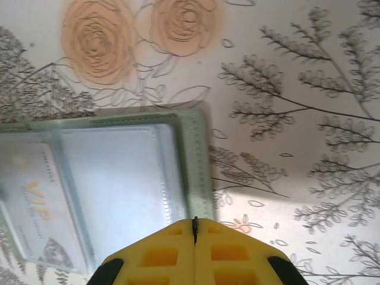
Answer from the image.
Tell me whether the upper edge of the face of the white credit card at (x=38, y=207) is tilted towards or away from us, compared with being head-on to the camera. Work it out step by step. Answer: Normal (right, down, forward): (-0.31, 0.31, -0.90)
Result: towards us
